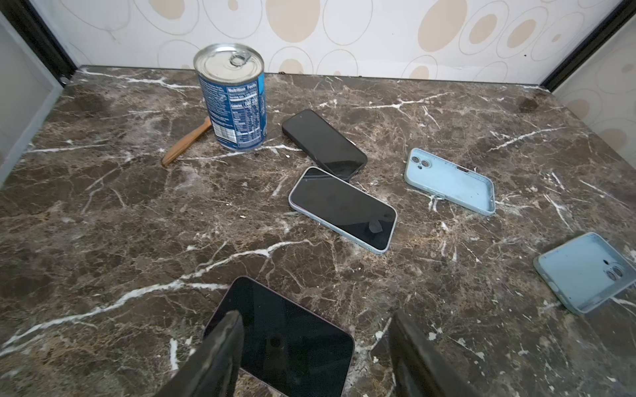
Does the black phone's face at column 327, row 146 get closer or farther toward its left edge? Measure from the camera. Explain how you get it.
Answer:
Normal (right, down, forward): x=0.16, y=-0.52, z=-0.84
Result: closer
